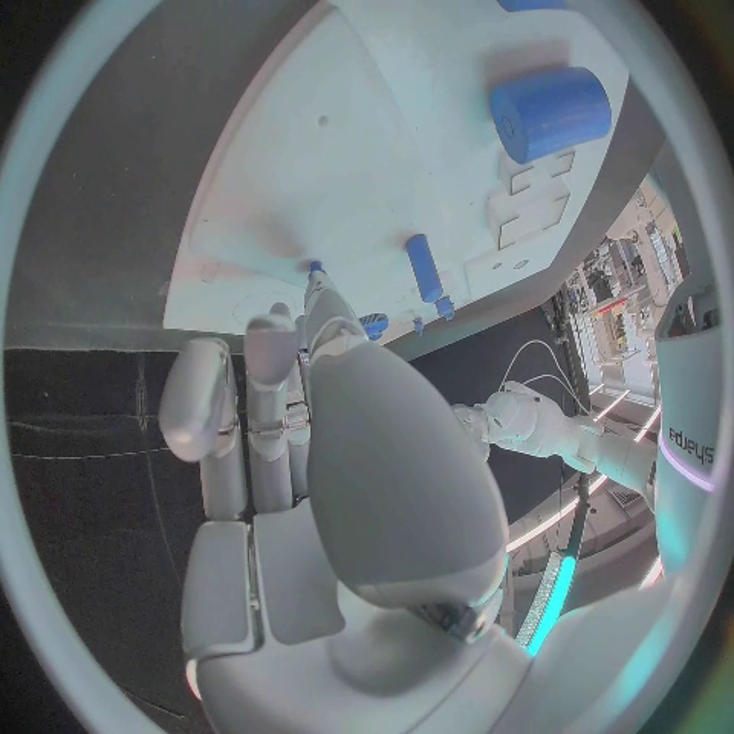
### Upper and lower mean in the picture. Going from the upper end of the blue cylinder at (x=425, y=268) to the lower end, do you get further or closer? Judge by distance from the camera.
closer

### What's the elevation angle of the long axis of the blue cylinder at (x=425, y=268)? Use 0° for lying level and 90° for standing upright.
90°

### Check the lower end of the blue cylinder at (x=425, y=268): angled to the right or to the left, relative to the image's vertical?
to the right

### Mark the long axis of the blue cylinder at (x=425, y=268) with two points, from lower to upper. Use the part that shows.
(x=435, y=301) and (x=413, y=236)

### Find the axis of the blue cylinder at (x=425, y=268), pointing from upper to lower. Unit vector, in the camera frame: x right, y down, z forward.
x=0.26, y=0.95, z=-0.16

